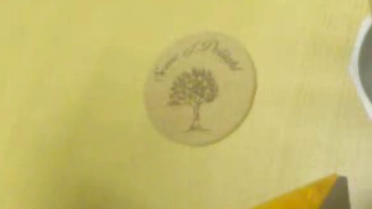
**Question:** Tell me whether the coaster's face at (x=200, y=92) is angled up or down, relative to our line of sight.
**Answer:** up

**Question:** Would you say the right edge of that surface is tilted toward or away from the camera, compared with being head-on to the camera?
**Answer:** toward the camera

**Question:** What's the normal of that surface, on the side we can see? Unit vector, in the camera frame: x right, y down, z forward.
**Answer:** (-0.49, -0.30, -0.82)

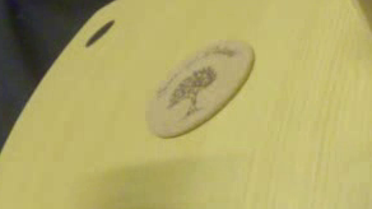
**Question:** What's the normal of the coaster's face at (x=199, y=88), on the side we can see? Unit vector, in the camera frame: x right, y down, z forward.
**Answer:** (-0.62, -0.58, -0.53)

